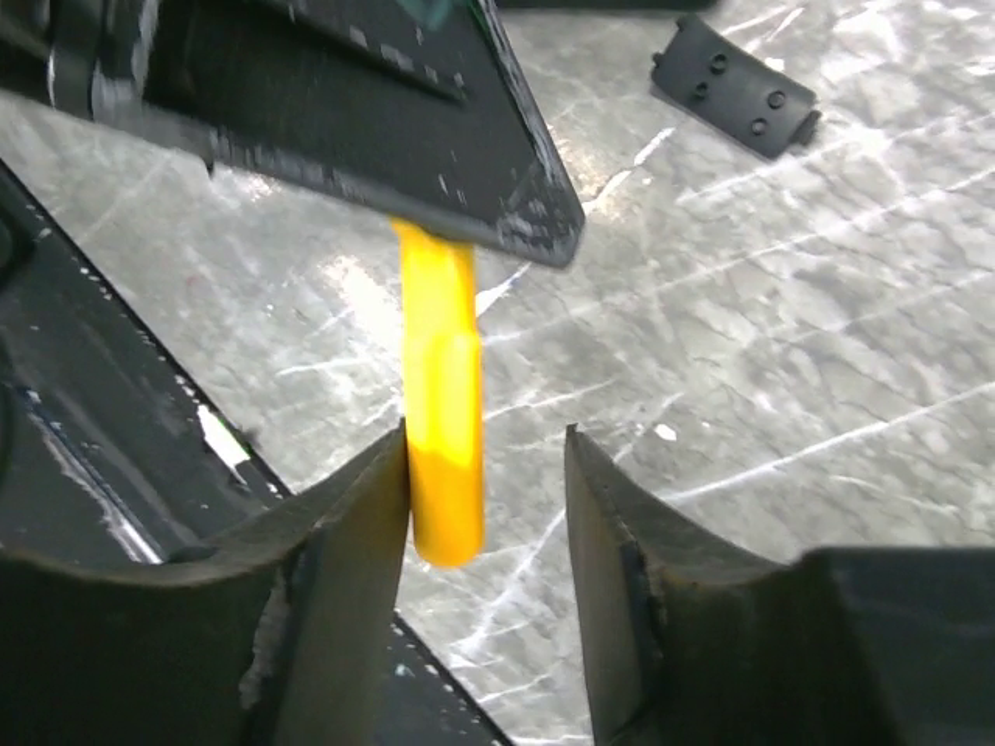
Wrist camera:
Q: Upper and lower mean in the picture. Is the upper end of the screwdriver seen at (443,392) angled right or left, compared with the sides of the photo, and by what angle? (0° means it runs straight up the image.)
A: 4 degrees left
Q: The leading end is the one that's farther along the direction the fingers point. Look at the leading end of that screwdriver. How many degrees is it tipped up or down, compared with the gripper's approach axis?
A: 52 degrees up
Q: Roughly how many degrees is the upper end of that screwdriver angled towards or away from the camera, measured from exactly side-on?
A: 15 degrees towards
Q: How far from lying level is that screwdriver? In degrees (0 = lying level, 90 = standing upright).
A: 9 degrees
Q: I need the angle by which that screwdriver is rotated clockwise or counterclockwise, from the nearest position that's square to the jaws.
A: 3 degrees counterclockwise
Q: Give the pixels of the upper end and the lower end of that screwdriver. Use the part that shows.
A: (432,220) and (454,566)
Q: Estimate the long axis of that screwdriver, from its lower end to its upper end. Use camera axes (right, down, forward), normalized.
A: (-0.04, -0.98, -0.21)
